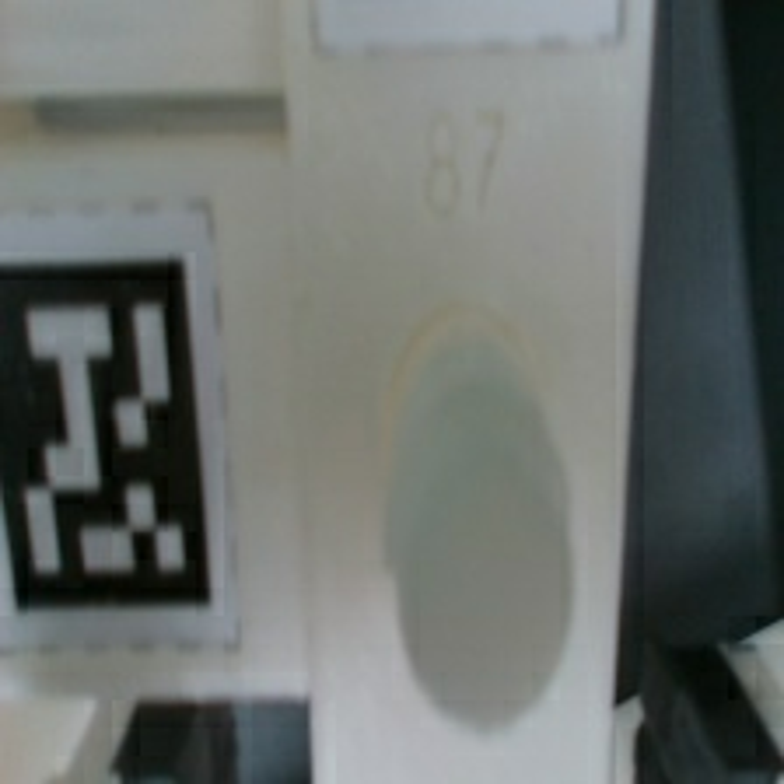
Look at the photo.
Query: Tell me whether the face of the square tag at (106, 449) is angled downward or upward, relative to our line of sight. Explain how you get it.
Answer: Normal (right, down, forward): x=-0.03, y=0.32, z=-0.95
Result: downward
